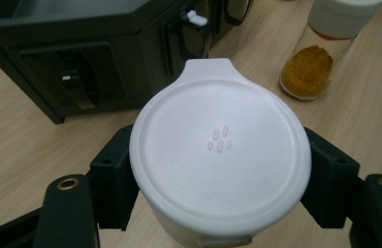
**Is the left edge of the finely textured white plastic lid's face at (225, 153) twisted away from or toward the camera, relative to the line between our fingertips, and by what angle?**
1° away.

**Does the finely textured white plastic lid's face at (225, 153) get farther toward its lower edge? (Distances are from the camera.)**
No.

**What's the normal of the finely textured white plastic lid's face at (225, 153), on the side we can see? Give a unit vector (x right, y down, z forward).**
x=-0.01, y=-0.54, z=-0.84

